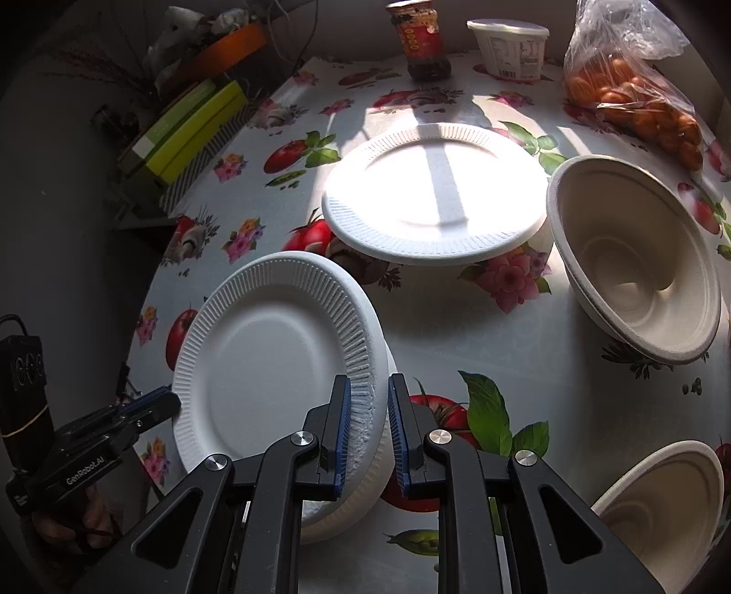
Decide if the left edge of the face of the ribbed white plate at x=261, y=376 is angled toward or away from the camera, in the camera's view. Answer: Away from the camera
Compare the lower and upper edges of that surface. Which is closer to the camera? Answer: The lower edge
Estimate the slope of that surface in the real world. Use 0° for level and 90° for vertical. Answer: 5°
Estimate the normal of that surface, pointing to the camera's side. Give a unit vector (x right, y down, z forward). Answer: [-0.40, -0.38, -0.84]
